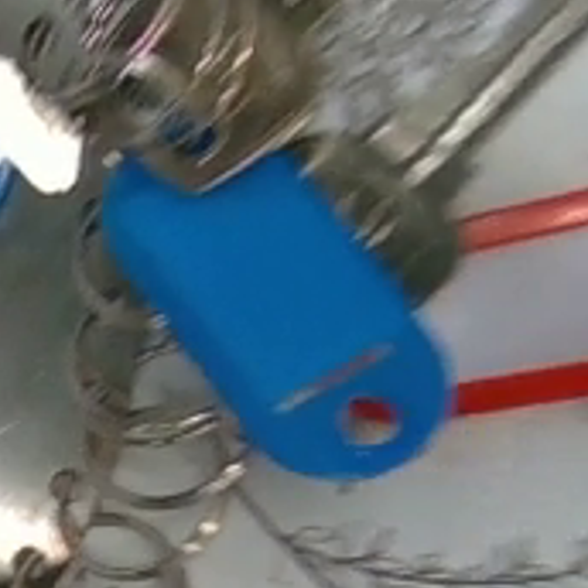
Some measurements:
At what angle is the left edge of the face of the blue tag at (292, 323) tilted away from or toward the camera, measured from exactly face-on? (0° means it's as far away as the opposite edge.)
toward by 6 degrees

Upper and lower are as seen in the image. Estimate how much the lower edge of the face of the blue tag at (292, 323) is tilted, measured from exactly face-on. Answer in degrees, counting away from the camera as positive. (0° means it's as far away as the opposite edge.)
-24

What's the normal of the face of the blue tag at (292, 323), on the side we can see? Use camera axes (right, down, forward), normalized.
[0.10, -0.42, -0.90]

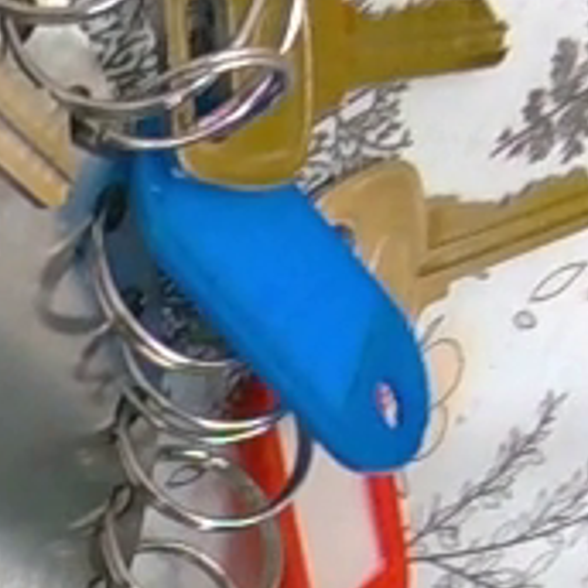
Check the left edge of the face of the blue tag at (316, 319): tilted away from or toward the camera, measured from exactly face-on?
toward

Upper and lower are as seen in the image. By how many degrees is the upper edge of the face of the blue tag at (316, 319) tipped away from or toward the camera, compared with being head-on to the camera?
away by 6 degrees

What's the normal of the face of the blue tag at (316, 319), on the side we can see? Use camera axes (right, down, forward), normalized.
[0.78, -0.08, -0.63]

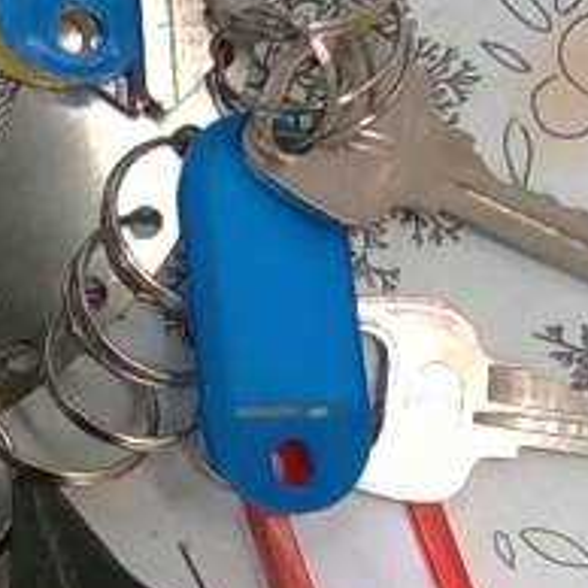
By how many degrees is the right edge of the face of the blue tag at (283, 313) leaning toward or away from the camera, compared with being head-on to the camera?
away by 15 degrees

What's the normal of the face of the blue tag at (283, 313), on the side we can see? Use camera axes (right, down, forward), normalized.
[0.25, -0.27, -0.93]

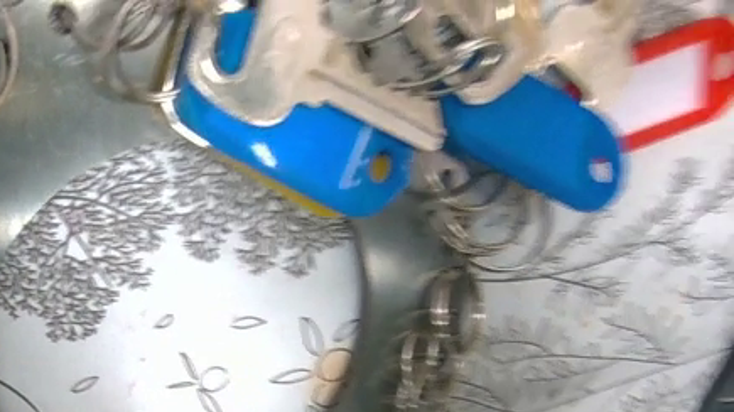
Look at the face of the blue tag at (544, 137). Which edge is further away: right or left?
right

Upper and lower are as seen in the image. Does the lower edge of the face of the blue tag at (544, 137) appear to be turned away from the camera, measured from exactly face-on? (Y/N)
N

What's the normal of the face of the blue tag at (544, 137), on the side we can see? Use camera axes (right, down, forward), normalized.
[0.53, -0.13, -0.84]

